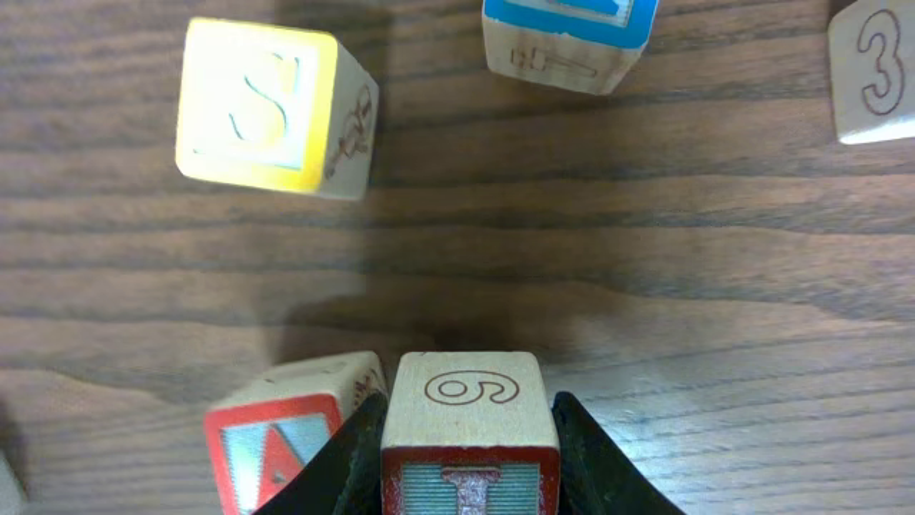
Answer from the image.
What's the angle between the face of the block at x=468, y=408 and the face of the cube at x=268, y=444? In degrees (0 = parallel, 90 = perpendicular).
73 degrees.
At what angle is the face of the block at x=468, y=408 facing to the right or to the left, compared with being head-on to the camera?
0 degrees.
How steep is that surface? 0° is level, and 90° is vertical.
74 degrees.
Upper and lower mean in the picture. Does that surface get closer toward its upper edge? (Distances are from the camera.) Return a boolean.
False
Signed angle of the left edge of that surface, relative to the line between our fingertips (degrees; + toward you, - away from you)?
-1
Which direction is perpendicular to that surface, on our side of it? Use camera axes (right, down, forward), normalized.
x=-0.01, y=-0.94, z=-0.34
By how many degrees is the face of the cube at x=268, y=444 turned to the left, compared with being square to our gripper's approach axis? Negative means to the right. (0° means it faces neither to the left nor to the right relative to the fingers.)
6
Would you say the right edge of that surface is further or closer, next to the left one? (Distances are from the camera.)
Closer.
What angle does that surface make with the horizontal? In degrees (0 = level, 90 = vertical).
1 degree.
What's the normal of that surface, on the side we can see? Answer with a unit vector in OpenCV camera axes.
x=-0.09, y=0.04, z=-0.99
